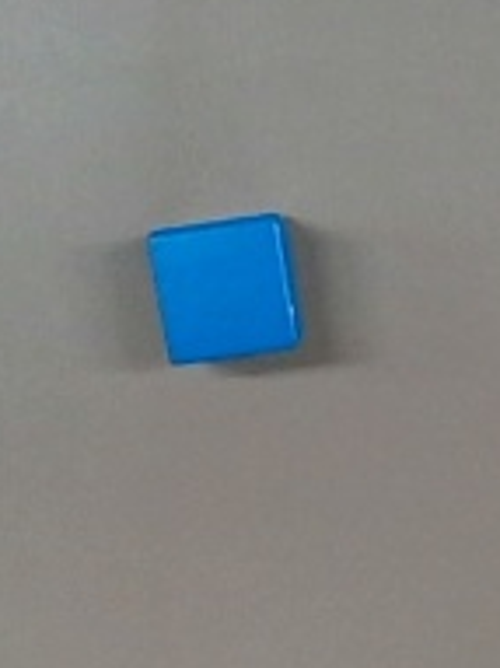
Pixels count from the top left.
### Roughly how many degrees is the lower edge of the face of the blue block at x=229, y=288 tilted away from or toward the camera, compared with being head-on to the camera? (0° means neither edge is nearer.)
away from the camera by 1 degree

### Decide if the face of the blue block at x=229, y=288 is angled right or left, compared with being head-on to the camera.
left

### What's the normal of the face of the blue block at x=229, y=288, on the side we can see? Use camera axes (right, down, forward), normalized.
[-0.16, 0.05, -0.99]

